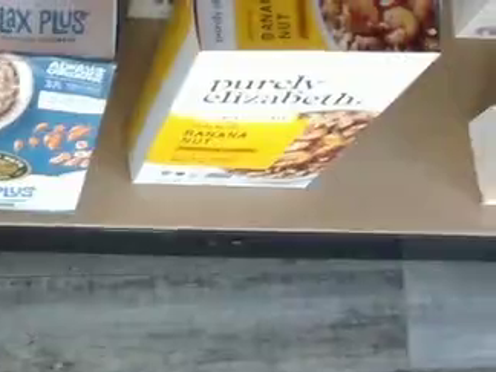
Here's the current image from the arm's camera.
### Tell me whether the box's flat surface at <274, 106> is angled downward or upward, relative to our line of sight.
Down

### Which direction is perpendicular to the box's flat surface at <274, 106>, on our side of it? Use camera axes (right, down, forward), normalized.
x=0.05, y=0.94, z=-0.34

